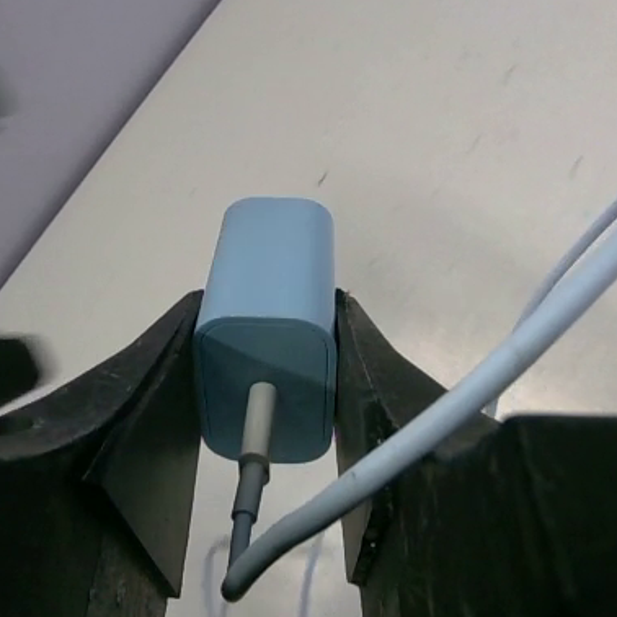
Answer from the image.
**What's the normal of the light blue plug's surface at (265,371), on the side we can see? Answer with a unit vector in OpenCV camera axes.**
(-0.03, 0.57, -0.82)

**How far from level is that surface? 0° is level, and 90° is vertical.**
59 degrees.

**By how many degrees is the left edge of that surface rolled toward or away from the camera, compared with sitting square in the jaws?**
Away from the camera by 3 degrees.

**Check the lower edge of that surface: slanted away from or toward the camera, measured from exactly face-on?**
Away from the camera.

